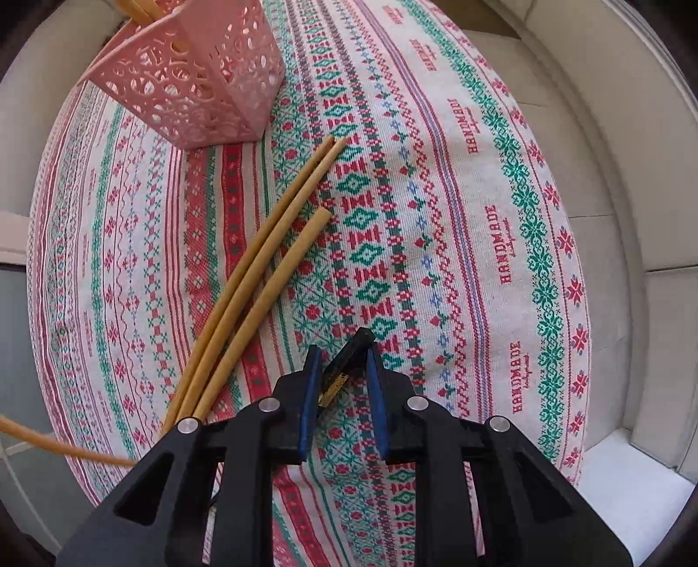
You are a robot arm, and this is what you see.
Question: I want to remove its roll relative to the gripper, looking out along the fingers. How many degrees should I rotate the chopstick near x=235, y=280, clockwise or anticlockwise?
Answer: turn it 33° anticlockwise

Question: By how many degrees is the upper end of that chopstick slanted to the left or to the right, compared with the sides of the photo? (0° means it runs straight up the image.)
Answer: 29° to the right

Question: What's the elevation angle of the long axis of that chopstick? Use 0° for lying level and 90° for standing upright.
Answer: 2°

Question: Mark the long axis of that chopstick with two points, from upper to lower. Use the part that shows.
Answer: x=333, y=136 and x=163, y=437

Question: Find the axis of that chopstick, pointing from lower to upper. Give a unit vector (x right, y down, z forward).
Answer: [0.53, -0.84, 0.02]

